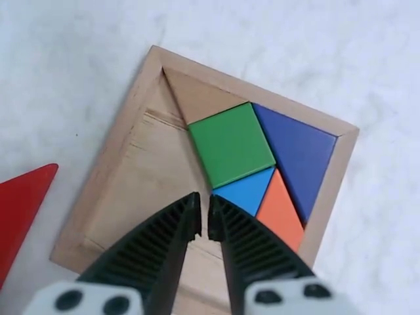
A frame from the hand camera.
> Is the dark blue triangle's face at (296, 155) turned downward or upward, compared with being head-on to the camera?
Up
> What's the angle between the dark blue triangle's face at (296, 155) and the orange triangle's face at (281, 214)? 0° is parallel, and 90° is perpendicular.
3°
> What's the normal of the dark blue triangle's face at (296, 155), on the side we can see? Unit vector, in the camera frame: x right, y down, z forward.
x=0.01, y=-0.16, z=-0.99
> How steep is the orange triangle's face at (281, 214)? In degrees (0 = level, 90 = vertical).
2°
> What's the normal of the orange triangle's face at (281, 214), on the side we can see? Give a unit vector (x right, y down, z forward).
x=0.02, y=-0.12, z=-0.99
